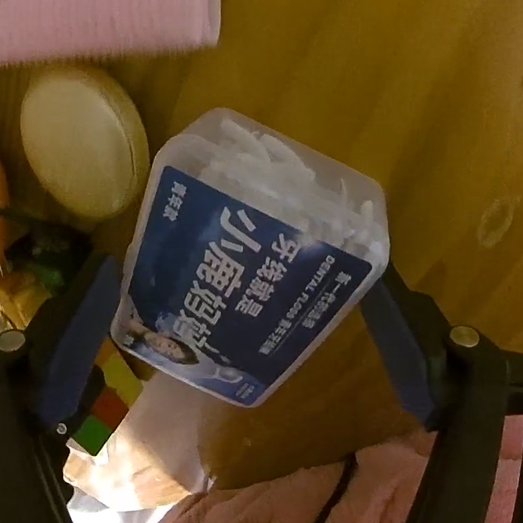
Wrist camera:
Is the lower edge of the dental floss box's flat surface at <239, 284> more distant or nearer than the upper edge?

more distant

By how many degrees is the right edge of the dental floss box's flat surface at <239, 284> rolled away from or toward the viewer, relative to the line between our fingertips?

toward the viewer by 15 degrees

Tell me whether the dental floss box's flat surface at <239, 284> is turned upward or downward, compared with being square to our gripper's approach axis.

downward

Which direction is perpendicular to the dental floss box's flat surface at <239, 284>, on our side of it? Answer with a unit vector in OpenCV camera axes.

x=-0.21, y=0.64, z=-0.74

